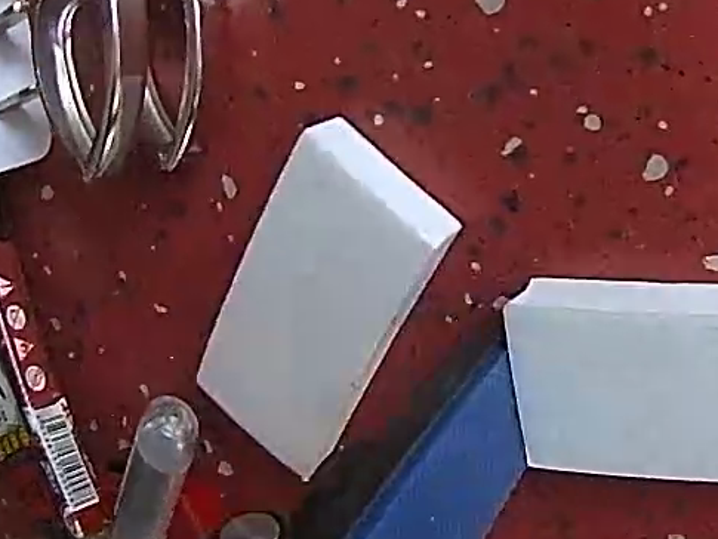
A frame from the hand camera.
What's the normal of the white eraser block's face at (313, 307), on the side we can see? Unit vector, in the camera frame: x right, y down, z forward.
[-0.51, 0.33, -0.79]
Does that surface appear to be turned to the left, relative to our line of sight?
yes
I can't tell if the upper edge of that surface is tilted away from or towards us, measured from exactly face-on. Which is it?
towards
